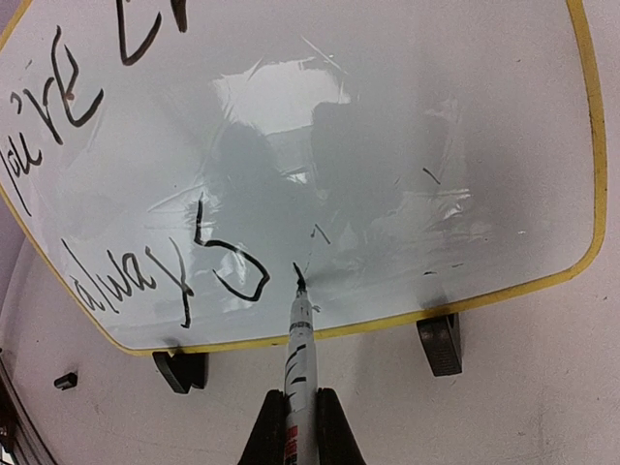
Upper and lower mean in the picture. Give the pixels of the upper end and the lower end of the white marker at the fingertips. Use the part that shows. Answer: (301, 264) and (300, 464)
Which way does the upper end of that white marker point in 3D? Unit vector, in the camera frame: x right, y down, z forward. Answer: x=-0.02, y=-0.43, z=0.90
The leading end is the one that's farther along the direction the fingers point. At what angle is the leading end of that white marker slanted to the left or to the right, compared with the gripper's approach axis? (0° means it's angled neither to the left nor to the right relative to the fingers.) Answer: 0 degrees.
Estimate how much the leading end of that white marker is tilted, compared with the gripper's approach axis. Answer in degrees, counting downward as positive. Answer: 0
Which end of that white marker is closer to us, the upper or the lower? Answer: Lower.
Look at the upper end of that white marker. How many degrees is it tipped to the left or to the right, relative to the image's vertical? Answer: 0 degrees.
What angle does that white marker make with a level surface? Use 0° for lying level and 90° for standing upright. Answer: 35 degrees.
